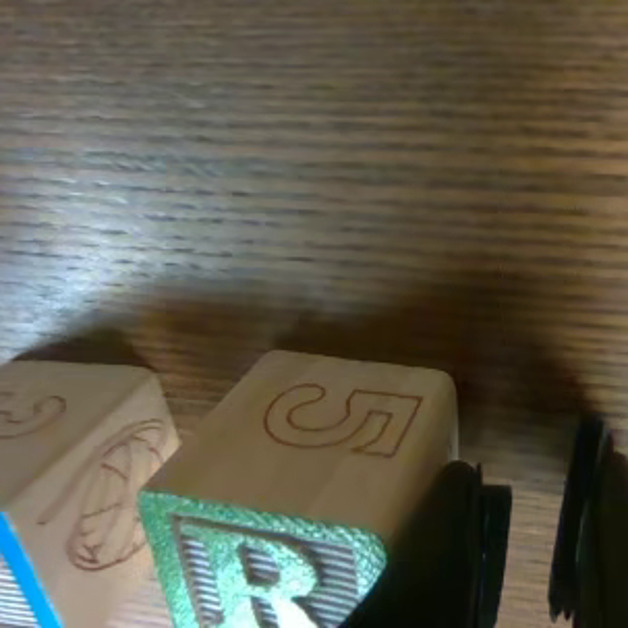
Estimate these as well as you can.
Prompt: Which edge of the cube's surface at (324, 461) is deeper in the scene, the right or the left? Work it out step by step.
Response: Normal (right, down, forward): [-0.21, -0.78, -0.59]
Result: left

